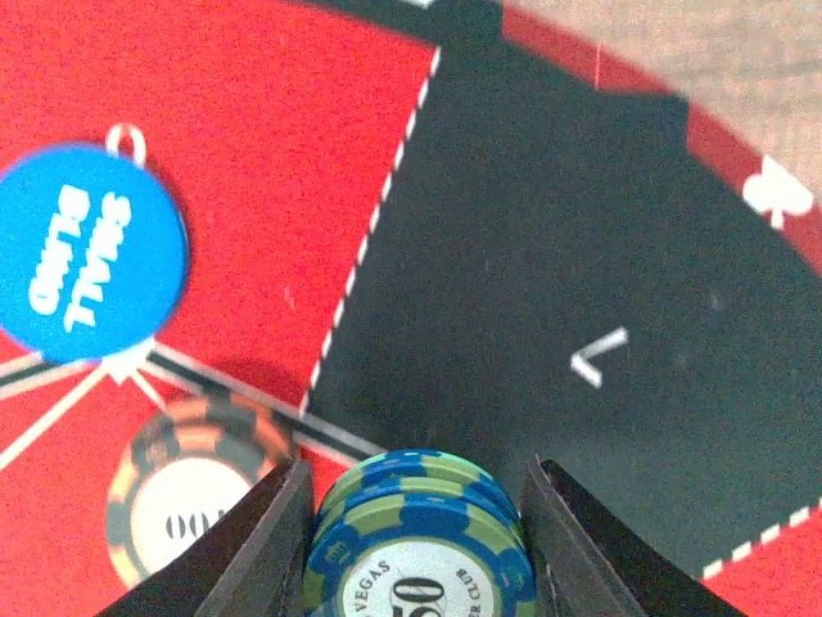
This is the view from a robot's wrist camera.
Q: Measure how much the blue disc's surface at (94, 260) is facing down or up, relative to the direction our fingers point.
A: up by 23 degrees
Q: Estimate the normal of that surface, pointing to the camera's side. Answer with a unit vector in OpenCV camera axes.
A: [0.00, 0.04, -1.00]
